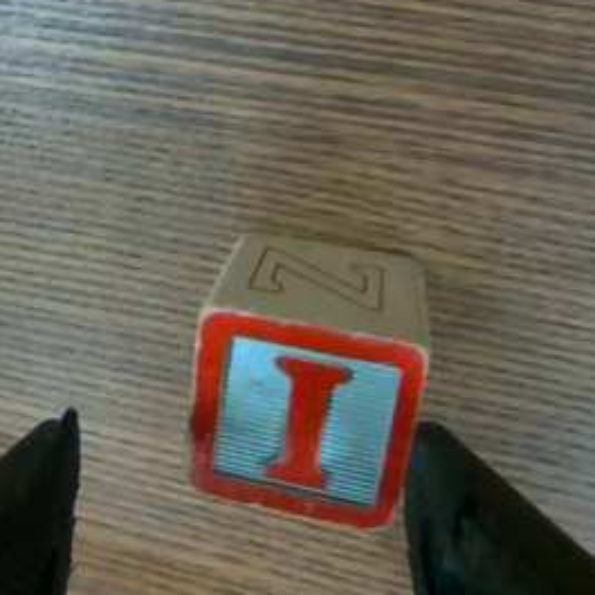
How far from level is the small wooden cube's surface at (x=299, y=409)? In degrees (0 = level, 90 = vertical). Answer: 2 degrees.
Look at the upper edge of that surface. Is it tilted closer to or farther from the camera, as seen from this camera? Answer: Closer.
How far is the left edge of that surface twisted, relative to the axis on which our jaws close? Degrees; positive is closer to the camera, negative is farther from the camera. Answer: -9
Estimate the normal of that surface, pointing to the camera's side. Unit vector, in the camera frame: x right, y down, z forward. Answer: x=-0.09, y=0.39, z=-0.91
